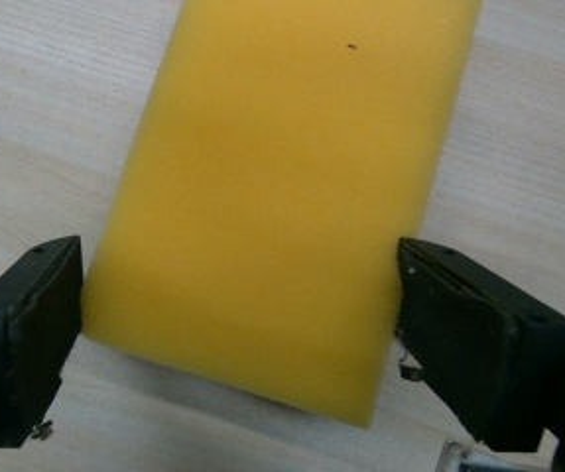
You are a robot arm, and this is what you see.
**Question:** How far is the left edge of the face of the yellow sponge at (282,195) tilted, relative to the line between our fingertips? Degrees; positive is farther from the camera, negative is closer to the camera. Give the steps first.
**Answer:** Normal (right, down, forward): (0.12, -0.14, -0.98)
Line between the fingertips: (0.98, 0.01, 0.20)
Result: 5

